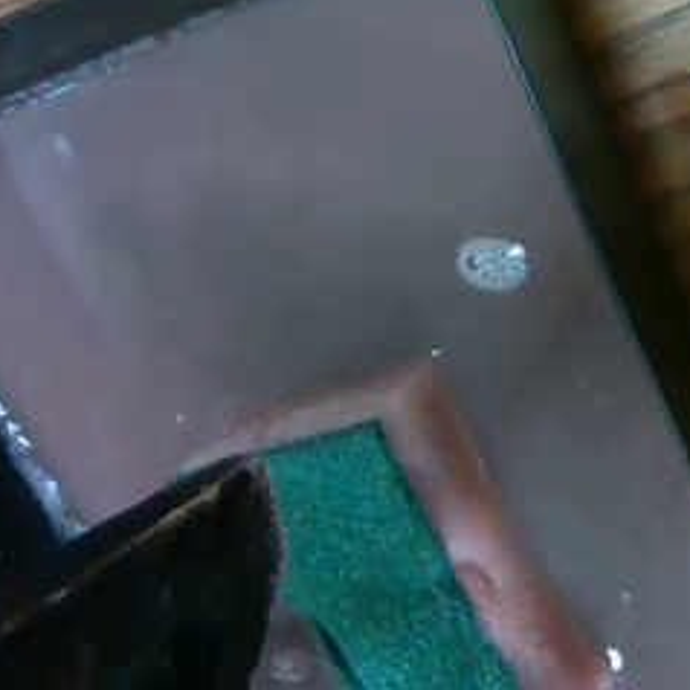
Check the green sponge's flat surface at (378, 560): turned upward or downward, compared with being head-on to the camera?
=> Downward.
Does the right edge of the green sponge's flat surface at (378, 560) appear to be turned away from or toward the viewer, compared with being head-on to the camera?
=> Toward the viewer.
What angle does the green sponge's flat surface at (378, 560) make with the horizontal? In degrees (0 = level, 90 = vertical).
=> 8°.
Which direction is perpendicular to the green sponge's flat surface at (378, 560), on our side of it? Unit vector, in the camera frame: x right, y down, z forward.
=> [-0.41, 0.40, -0.82]
